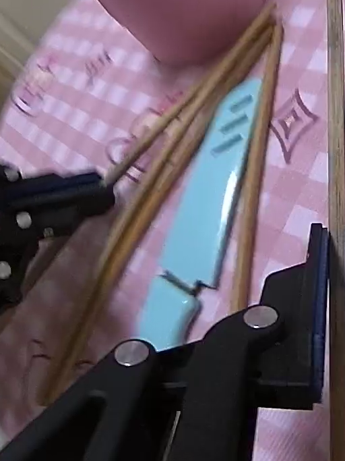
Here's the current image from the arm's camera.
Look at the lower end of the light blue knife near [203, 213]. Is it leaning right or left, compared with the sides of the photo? Left
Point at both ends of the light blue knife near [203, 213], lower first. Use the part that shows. [162, 351] and [253, 77]
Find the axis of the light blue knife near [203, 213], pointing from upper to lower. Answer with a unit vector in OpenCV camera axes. x=-0.34, y=0.94, z=-0.06
